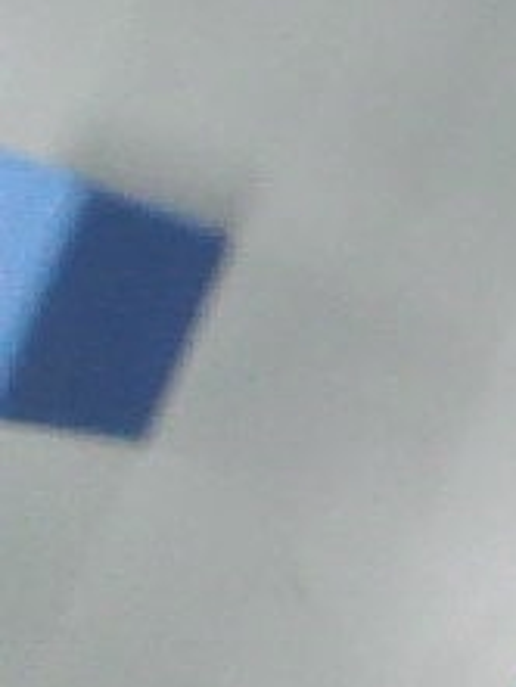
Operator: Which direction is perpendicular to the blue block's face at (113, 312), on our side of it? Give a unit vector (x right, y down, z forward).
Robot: [0.73, 0.32, -0.61]
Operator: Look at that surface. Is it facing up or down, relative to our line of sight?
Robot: Down
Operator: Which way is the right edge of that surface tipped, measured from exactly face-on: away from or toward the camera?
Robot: Away
